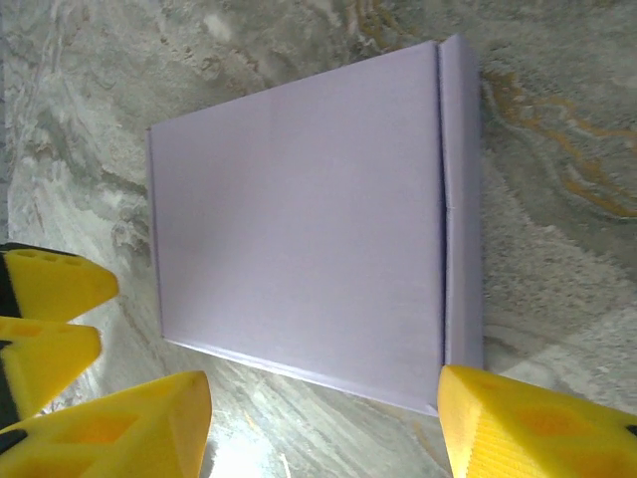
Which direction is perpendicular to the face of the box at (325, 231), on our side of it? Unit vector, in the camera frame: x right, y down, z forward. [-0.59, 0.07, -0.80]
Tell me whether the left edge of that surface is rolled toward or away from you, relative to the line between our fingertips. Away
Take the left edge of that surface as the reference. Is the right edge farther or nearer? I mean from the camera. Nearer
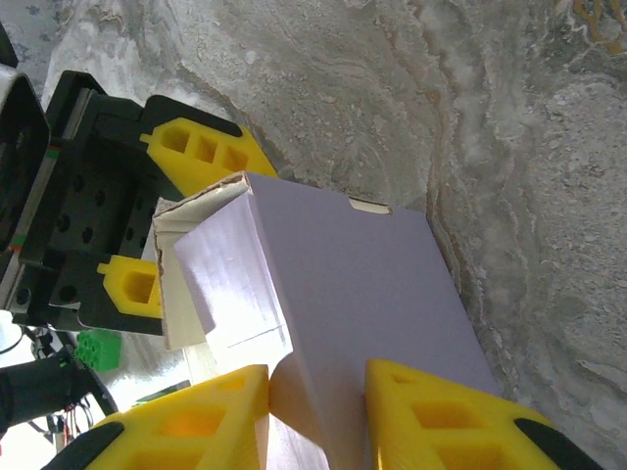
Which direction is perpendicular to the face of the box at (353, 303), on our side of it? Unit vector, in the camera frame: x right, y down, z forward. [0.76, -0.39, -0.51]
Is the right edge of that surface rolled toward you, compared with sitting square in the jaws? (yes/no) No
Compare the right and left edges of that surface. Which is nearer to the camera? Left
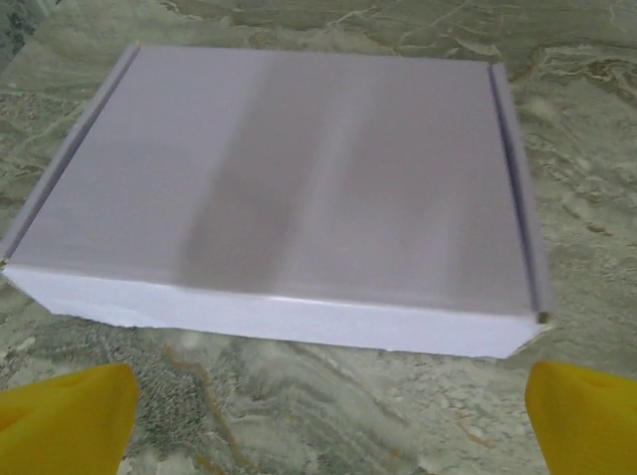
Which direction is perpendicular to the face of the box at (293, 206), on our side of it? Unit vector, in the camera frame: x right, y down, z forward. [-0.03, -0.52, -0.85]
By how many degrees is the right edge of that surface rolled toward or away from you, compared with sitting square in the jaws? 0°
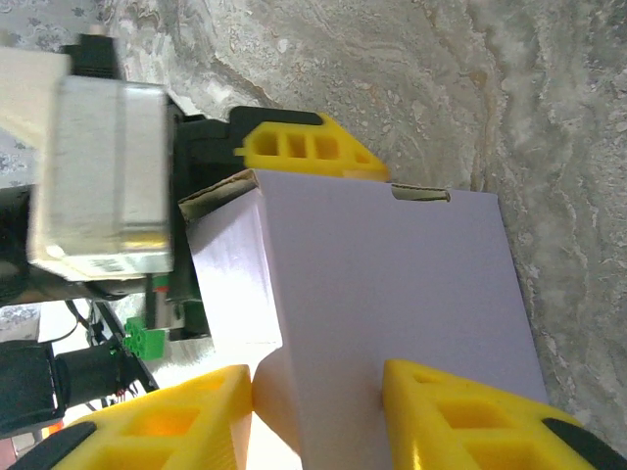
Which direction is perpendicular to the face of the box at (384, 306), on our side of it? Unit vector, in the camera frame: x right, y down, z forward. [0.65, -0.24, -0.72]
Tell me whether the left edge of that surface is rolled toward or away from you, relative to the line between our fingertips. Toward
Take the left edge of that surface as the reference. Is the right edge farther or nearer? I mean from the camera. Farther
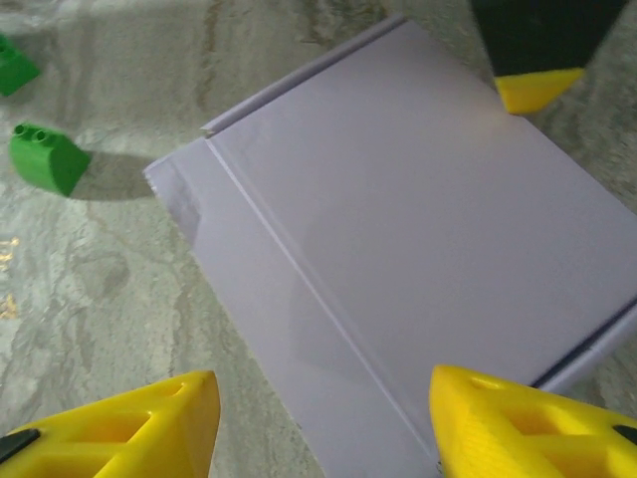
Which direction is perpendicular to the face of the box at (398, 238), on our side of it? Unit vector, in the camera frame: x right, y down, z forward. [-0.08, -0.35, -0.93]
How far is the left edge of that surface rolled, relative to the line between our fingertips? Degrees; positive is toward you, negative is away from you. -4
